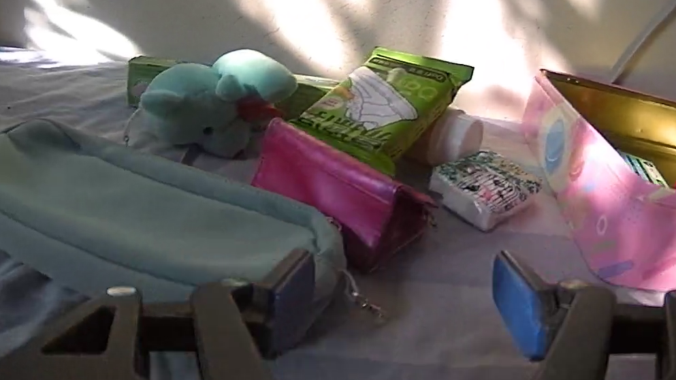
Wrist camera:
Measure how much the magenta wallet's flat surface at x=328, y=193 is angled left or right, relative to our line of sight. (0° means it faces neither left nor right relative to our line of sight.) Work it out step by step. Normal (right, down, forward): (-0.57, 0.01, -0.82)
Result: 36° left
